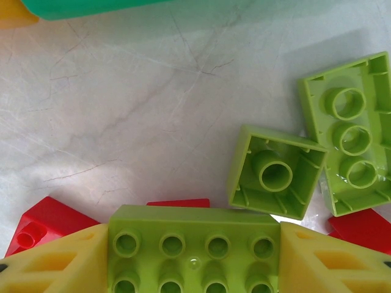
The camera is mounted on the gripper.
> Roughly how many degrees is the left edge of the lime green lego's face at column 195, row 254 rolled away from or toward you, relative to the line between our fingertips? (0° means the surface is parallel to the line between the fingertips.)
Toward by 1 degree
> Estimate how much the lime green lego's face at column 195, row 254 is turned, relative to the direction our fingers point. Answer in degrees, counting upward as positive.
24
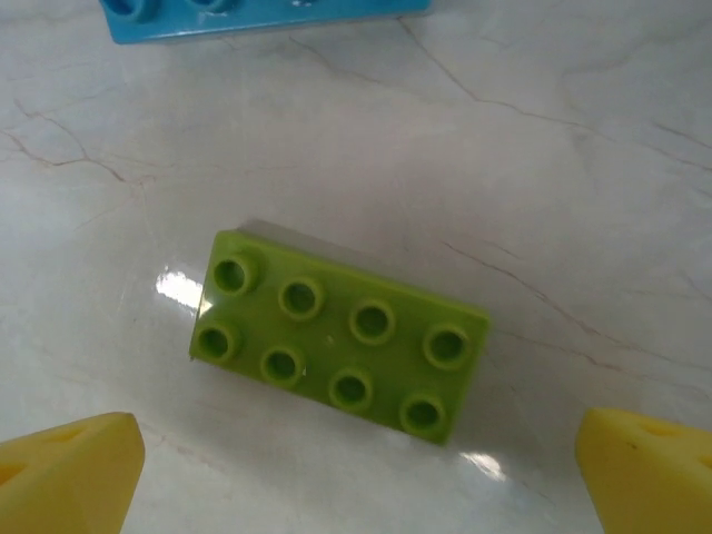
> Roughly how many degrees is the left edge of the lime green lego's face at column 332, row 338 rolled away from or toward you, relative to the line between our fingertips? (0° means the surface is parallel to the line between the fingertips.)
Away by 9 degrees
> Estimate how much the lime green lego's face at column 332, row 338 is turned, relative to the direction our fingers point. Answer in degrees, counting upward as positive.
20
